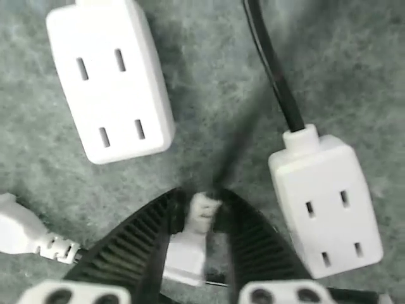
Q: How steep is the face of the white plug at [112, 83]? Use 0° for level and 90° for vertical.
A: 3 deg.
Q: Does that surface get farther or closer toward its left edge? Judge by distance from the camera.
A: Farther.
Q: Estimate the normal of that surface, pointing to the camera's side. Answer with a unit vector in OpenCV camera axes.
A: x=-0.07, y=0.29, z=-0.96
